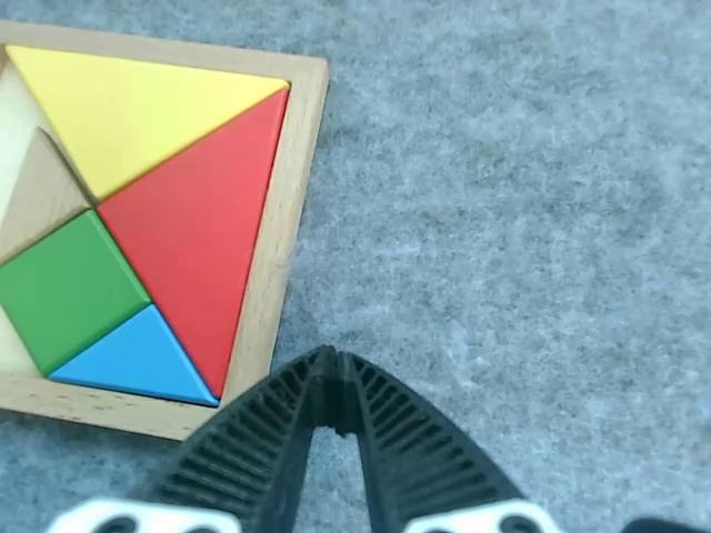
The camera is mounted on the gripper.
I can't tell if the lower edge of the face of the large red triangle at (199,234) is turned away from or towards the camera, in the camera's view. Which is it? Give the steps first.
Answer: Normal (right, down, forward): (-0.03, -0.24, -0.97)
Result: towards
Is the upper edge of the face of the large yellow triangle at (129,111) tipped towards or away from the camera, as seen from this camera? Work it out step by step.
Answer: Normal (right, down, forward): (-0.04, -0.27, -0.96)
Result: away
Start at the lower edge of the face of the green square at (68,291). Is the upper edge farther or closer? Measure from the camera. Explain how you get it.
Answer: Normal (right, down, forward): (-0.05, -0.24, -0.97)
Result: farther
